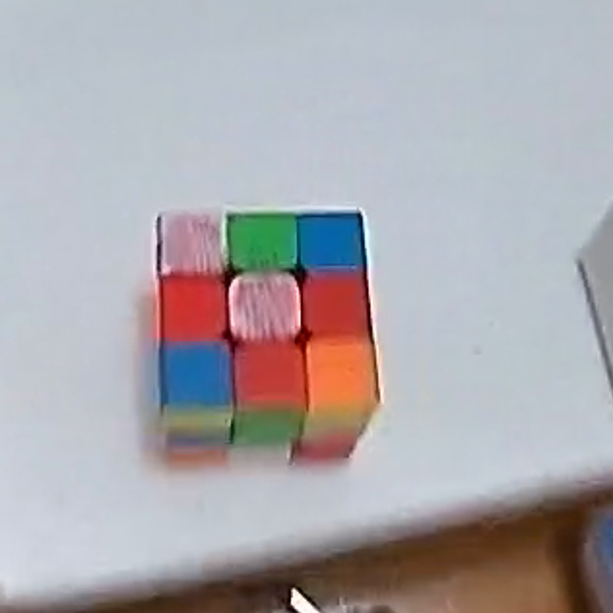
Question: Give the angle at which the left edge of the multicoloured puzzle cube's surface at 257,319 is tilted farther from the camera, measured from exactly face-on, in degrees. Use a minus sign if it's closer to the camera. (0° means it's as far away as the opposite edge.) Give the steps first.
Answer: Normal (right, down, forward): x=0.10, y=-0.37, z=-0.92
Result: -4

